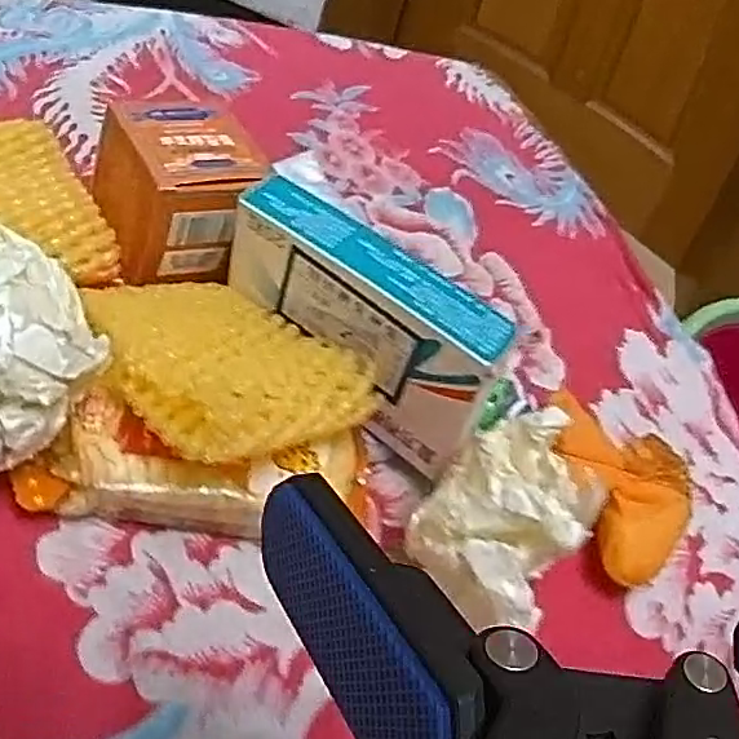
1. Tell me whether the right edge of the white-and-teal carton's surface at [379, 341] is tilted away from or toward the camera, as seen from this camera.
toward
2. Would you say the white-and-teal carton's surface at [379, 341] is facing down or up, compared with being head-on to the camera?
down
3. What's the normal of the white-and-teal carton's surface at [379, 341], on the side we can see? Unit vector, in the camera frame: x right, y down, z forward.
[-0.57, 0.50, -0.66]
